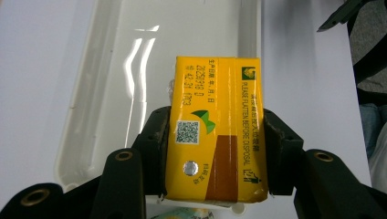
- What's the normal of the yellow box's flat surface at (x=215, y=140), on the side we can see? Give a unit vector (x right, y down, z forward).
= [-0.03, -0.35, -0.94]
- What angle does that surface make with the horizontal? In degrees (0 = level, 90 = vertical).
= 6 degrees
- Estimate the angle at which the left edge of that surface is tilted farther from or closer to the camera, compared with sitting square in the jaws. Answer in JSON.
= {"direction": "farther", "degrees": 2}
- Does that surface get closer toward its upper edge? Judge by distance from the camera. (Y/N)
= N
